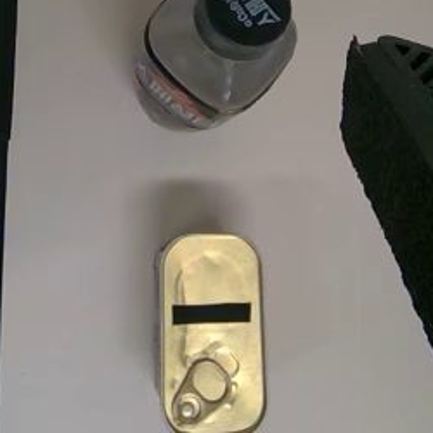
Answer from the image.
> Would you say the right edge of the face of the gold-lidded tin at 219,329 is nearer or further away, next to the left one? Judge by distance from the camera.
Further away
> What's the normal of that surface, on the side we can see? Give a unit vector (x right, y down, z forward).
x=0.18, y=-0.01, z=-0.98
